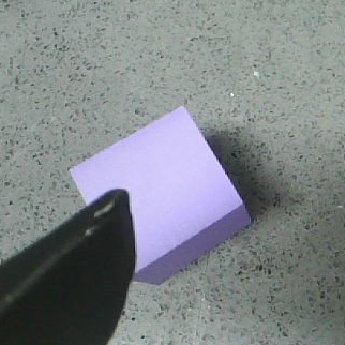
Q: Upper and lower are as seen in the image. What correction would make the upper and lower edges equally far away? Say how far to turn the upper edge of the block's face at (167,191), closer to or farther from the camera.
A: Turn it 11 degrees closer to the camera
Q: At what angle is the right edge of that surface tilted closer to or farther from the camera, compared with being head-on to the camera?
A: 12 degrees closer to the camera
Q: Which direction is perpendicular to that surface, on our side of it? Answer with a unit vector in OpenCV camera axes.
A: (-0.19, -0.22, -0.96)
